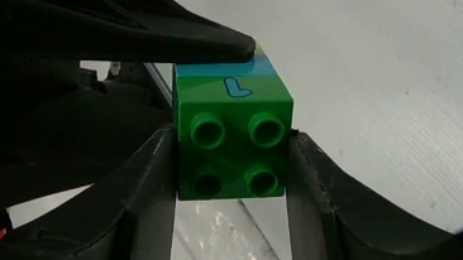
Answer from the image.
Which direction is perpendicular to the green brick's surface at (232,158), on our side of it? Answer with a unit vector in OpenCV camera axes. x=0.10, y=0.42, z=-0.90
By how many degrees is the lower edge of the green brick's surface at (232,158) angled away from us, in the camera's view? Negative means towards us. 28
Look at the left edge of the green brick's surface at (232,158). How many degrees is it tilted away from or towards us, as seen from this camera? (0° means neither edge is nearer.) towards by 6°
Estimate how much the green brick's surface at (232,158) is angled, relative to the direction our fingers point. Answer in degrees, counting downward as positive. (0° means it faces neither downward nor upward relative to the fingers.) -31
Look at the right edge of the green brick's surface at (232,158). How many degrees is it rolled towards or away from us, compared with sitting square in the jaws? away by 6°
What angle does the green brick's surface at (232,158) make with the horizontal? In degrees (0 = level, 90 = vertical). 59°
